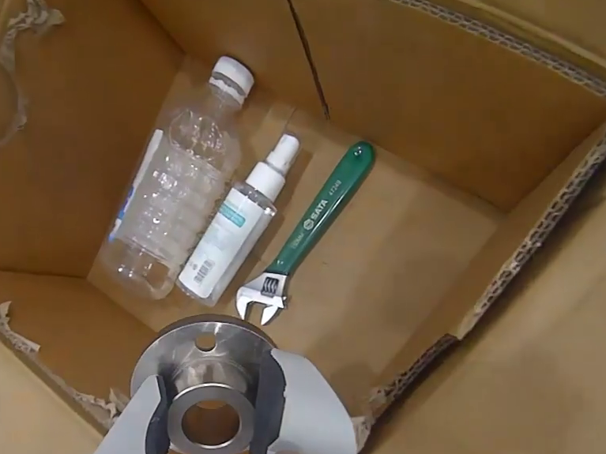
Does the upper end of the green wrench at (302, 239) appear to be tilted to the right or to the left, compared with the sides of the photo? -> to the right
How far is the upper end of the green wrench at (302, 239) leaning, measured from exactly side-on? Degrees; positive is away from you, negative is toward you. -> -1
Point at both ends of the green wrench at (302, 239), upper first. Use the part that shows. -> (369, 144) and (245, 320)
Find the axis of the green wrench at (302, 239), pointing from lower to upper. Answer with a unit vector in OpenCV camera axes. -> (0.58, -0.82, 0.01)
